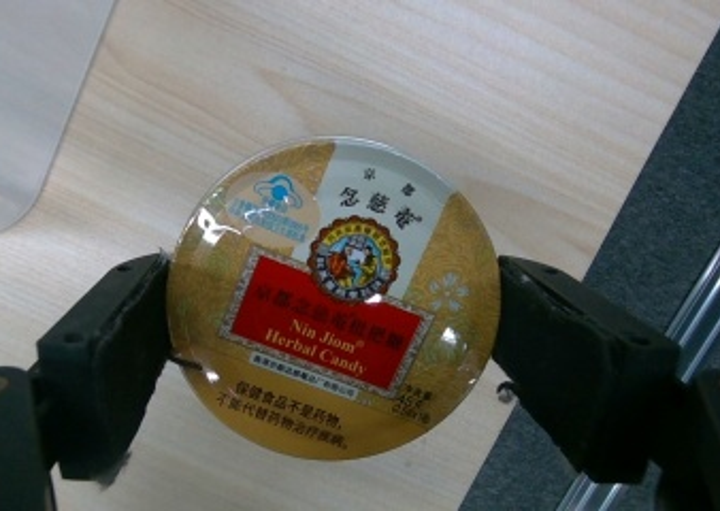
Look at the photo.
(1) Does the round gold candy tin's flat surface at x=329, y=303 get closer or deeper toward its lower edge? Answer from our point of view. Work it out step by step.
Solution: Normal (right, down, forward): x=0.15, y=0.15, z=-0.98
Result: Deeper
